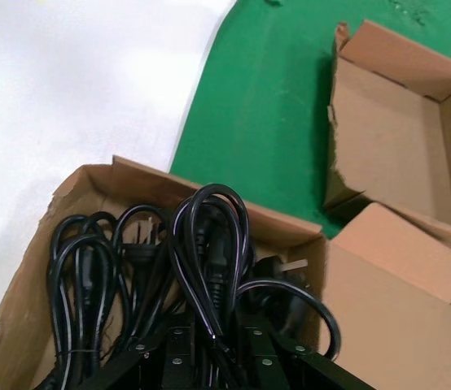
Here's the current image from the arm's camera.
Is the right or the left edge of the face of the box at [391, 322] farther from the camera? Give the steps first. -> Normal (right, down, forward): x=0.54, y=-0.27, z=-0.80
Result: Right.
